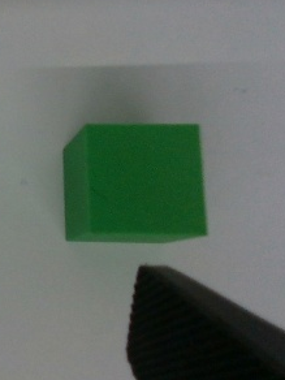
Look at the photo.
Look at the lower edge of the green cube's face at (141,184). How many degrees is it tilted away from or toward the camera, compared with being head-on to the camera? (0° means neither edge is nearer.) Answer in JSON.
{"direction": "toward", "degrees": 7}
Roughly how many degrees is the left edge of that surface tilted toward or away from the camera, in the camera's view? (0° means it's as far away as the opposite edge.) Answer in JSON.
{"direction": "toward", "degrees": 18}
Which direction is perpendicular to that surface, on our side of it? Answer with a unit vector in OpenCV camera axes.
[0.31, -0.11, -0.94]
